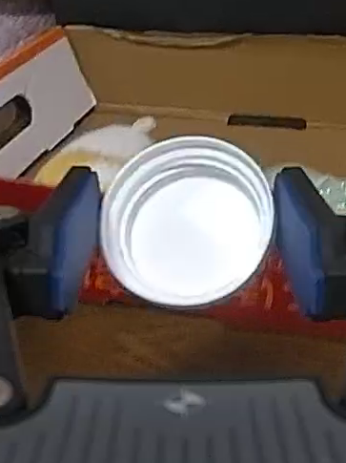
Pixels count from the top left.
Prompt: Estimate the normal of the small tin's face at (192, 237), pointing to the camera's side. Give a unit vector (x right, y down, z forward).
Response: [-0.09, -0.37, -0.92]

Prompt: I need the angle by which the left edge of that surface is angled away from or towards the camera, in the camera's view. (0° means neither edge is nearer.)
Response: 4 degrees away

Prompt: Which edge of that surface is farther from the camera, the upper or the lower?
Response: Upper

